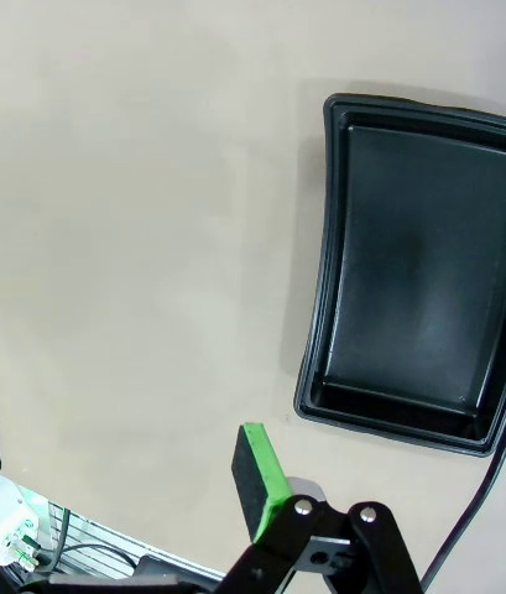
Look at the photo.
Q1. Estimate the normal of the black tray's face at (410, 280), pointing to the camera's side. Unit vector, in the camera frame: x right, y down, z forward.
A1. [-0.26, 0.23, -0.94]

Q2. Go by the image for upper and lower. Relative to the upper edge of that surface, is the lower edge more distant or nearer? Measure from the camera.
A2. More distant.

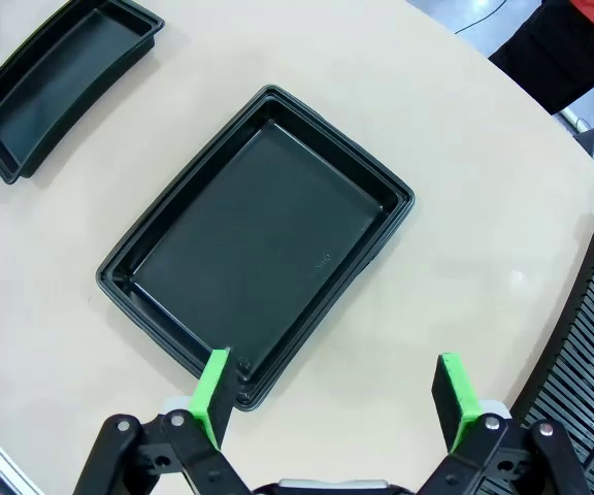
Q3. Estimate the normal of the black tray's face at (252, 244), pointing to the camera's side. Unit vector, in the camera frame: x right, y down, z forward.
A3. [0.07, -0.18, -0.98]

